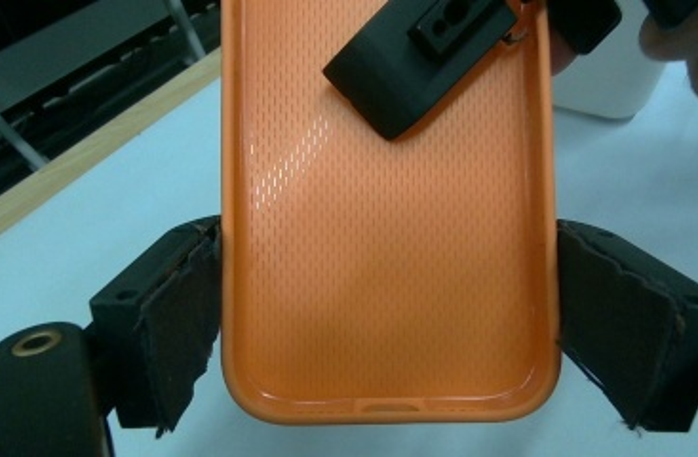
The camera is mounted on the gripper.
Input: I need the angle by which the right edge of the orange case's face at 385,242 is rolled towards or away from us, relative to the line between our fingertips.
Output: 1° towards us
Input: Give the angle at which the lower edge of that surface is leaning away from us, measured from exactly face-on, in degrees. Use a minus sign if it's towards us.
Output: -4
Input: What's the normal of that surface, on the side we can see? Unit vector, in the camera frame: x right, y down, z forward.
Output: [-0.01, -0.11, -0.99]
